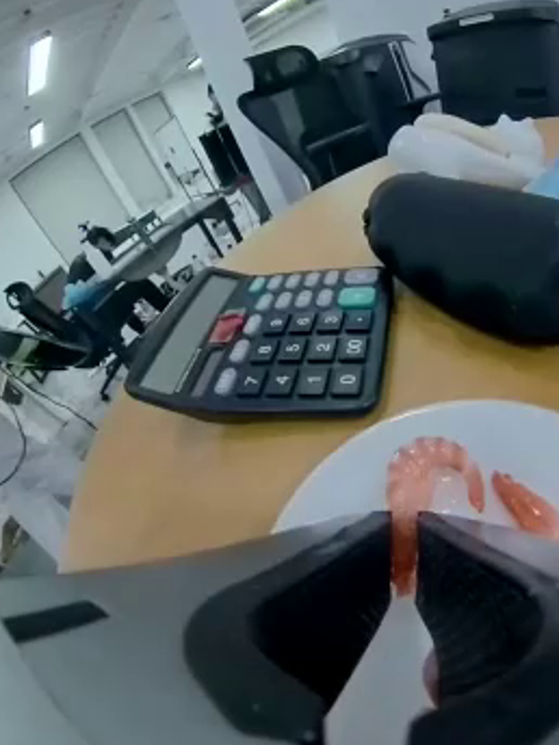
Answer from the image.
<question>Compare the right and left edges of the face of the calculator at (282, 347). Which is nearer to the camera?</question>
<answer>the right edge</answer>
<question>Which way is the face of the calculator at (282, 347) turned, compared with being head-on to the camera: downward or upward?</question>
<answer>upward</answer>
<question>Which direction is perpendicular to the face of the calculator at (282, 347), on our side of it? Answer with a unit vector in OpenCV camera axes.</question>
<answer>x=-0.36, y=-0.61, z=-0.71</answer>
